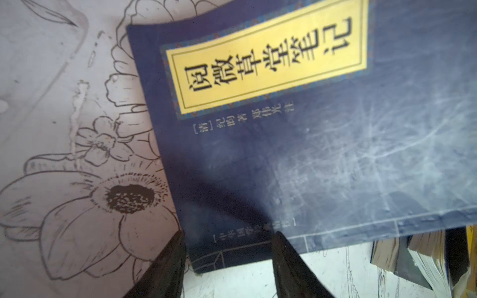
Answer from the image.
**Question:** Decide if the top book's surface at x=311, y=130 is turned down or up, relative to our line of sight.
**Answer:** Down

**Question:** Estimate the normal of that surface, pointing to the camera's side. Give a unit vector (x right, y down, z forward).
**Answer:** [-0.07, 0.26, -0.96]

